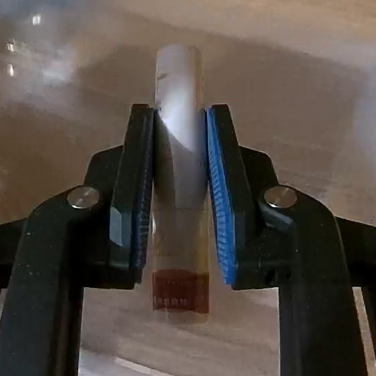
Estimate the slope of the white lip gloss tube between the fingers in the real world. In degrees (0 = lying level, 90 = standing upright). 11 deg
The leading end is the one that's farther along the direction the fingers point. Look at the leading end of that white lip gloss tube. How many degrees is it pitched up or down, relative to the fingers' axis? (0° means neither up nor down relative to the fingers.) 42 deg up
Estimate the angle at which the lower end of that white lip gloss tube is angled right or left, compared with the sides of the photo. 1 deg left
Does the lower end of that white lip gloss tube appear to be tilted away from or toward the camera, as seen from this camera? Toward the camera
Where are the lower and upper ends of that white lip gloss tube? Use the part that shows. (x=176, y=322) and (x=181, y=45)
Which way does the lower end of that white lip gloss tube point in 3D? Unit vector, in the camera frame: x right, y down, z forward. [-0.01, 0.98, -0.18]
